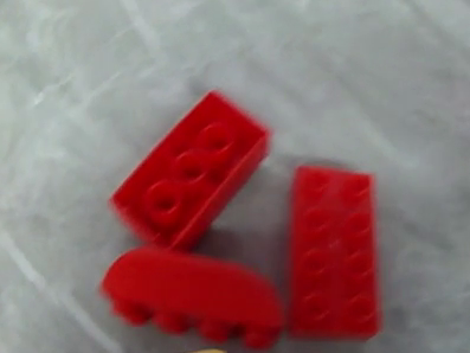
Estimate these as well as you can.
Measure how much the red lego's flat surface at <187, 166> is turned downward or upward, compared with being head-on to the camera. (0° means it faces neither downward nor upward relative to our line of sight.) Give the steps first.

Normal (right, down, forward): (0.07, -0.36, -0.93)
Result: 22 degrees upward.

